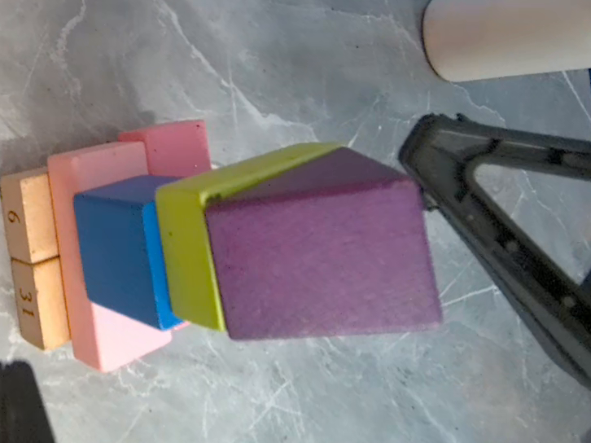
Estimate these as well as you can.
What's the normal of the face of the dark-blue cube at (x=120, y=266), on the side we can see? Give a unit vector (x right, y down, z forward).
[-0.55, 0.28, -0.79]
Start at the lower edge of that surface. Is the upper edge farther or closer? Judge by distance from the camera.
Closer
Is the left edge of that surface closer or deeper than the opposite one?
Deeper
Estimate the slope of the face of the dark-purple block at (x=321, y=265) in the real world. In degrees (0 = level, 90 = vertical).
46°
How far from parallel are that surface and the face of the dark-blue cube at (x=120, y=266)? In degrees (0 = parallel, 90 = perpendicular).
44°
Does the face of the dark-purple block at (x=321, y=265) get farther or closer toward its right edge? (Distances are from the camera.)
Farther
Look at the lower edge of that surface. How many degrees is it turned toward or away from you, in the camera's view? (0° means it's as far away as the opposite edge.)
Away by 17°
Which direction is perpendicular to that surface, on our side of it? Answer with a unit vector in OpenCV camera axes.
[0.18, 0.23, -0.96]
